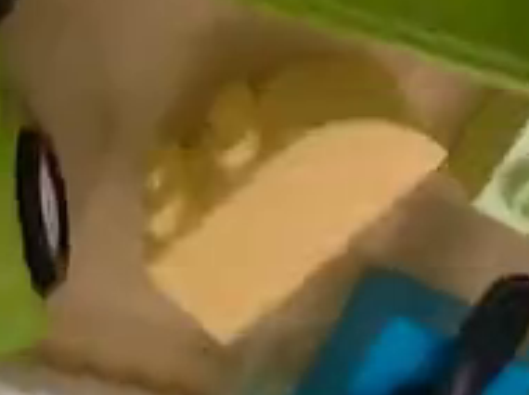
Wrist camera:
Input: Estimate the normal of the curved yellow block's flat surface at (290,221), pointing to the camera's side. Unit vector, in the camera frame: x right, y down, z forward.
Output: x=0.11, y=0.43, z=-0.90
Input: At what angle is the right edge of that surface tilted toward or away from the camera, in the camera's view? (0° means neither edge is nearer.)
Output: 8° away.
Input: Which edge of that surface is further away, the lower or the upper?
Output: Lower.
